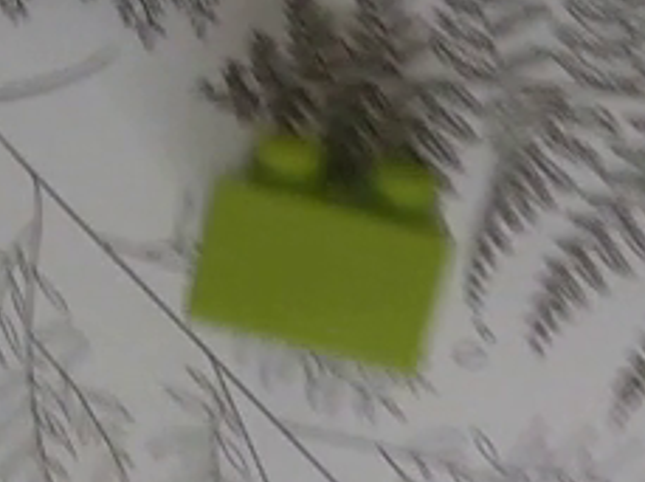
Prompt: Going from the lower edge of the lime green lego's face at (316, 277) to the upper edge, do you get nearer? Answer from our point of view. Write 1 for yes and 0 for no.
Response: 1

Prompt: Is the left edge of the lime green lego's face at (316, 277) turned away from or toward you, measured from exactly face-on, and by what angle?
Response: 5 degrees away

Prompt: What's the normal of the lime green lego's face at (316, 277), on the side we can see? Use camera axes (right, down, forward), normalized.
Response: x=-0.08, y=0.19, z=-0.98

